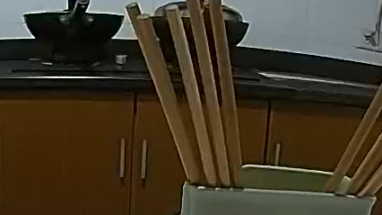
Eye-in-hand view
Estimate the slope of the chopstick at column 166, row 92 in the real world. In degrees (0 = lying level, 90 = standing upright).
60 deg
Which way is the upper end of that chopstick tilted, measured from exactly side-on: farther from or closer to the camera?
Closer to the camera
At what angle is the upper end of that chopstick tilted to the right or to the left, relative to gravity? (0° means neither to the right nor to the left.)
To the left by 22 deg
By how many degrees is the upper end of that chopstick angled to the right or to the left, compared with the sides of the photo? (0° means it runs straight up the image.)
To the left by 20 deg
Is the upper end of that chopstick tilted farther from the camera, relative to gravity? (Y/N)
N
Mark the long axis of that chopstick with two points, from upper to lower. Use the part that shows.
column 133, row 3 and column 197, row 183
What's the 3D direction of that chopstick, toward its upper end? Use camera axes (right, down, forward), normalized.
(-0.27, -0.85, -0.46)
